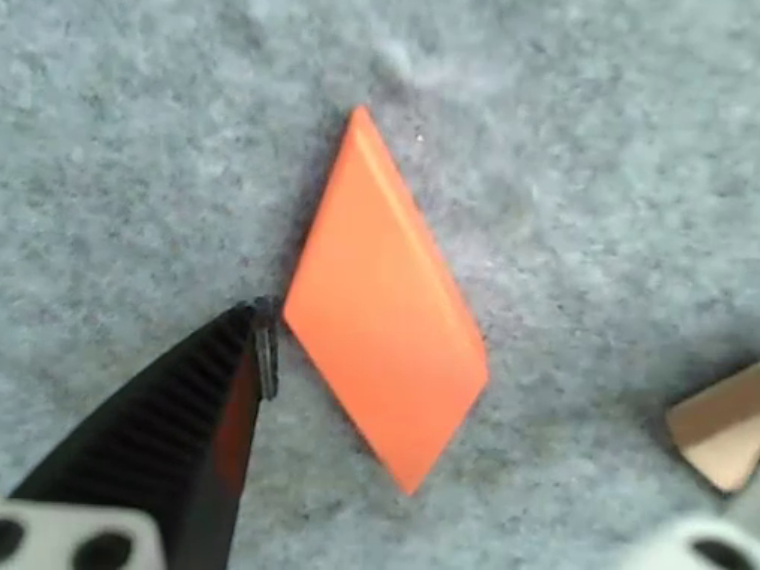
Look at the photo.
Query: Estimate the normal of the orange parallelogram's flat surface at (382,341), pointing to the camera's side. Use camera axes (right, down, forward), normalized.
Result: x=0.02, y=0.56, z=-0.83
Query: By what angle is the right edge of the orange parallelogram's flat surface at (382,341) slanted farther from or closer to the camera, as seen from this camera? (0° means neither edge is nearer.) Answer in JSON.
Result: {"direction": "farther", "degrees": 1}
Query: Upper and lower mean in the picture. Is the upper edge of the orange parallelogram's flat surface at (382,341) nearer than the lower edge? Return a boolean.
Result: True
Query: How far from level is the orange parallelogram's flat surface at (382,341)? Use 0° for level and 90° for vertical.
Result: 3°
